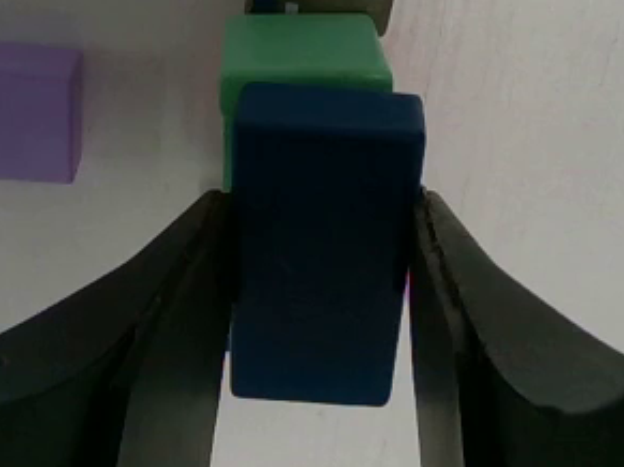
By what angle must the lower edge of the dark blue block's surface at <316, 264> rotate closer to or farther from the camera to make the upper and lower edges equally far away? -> turn it closer to the camera by 37°
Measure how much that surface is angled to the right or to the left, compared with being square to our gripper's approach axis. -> right by 1°
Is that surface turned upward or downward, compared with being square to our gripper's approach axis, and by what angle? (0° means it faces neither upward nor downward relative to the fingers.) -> up by 24°
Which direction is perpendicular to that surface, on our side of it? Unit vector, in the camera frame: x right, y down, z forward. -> x=-0.04, y=0.57, z=-0.82
